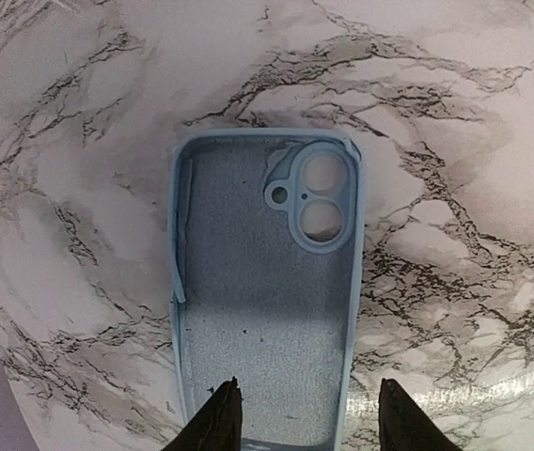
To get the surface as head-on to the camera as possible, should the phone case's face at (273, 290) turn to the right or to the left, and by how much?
turn it 11° right
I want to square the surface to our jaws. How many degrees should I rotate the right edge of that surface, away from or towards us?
turn it 4° away from us
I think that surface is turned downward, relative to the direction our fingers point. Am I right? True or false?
false
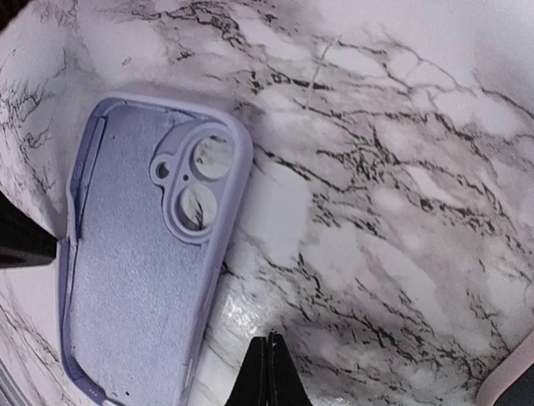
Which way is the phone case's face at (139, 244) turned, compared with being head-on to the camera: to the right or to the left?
left
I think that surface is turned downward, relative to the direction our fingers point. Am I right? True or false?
false
